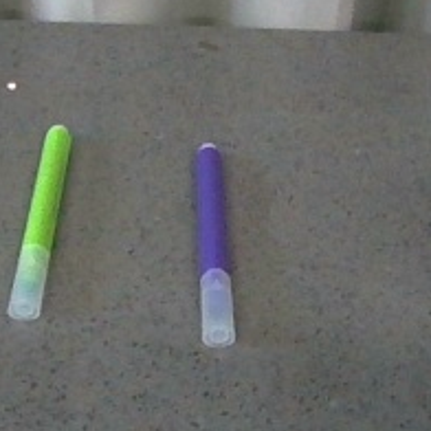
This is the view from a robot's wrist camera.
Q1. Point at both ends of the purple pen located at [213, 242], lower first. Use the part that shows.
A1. [220, 346] and [207, 143]

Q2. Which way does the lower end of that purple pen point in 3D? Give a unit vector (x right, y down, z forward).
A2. x=0.05, y=0.70, z=-0.71

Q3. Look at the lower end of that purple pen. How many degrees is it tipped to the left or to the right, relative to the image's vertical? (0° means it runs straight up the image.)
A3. right by 4°

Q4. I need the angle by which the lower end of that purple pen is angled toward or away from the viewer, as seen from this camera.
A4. toward by 45°

